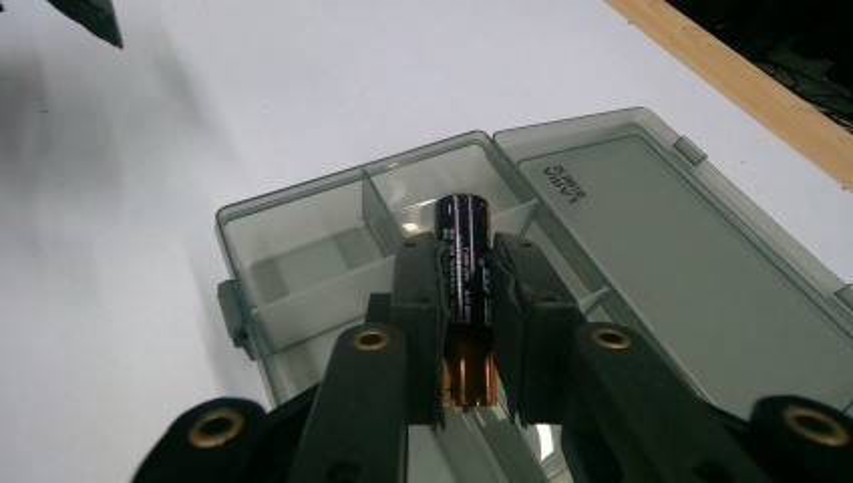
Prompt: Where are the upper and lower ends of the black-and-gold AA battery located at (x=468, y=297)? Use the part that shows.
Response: (x=464, y=194) and (x=473, y=407)

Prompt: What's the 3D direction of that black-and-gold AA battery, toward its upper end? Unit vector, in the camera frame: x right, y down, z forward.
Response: (-0.02, -0.95, 0.30)

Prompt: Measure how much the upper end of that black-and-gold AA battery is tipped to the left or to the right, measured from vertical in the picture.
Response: 3 degrees to the left

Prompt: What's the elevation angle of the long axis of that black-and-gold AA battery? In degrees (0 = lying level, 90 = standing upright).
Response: 15 degrees

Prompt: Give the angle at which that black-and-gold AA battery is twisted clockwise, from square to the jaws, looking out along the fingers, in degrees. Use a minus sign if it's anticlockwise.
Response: -1

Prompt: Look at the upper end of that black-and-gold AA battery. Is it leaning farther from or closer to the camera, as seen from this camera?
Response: farther from the camera

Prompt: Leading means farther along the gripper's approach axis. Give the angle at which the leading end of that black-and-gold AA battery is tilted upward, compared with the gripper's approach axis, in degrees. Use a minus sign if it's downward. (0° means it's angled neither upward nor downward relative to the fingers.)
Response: 54

